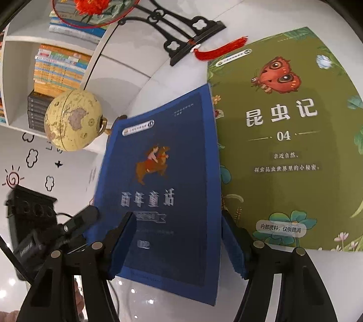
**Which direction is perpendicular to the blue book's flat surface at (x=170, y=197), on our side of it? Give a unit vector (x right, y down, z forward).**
[-0.49, -0.38, -0.78]

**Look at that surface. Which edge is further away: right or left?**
Left

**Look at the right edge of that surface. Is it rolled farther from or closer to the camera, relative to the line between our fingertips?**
Closer

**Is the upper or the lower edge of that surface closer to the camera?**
Lower

